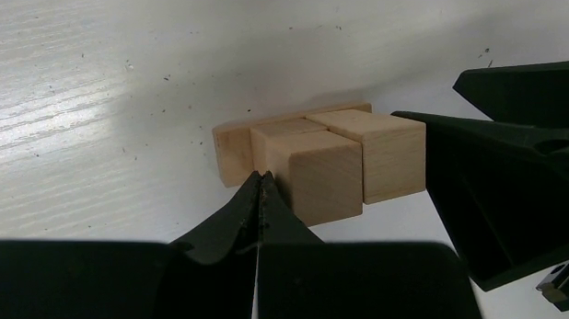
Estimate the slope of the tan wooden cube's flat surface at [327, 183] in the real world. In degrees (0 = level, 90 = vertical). 2 deg
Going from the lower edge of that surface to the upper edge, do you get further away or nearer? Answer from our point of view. nearer
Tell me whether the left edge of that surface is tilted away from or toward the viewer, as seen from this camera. toward
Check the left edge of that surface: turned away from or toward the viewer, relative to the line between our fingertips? toward
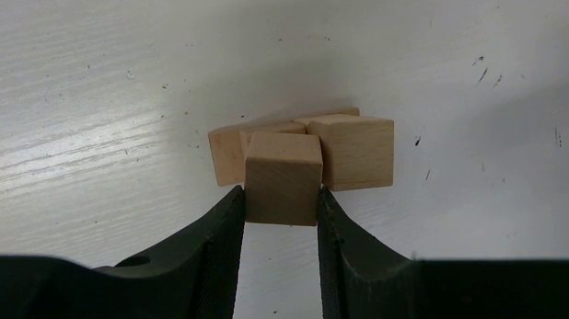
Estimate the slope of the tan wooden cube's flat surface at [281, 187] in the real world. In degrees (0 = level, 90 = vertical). 20 deg
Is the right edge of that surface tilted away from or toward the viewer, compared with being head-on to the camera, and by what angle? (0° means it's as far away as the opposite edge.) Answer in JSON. {"direction": "toward", "degrees": 2}
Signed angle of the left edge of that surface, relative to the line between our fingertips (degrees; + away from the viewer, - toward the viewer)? -1
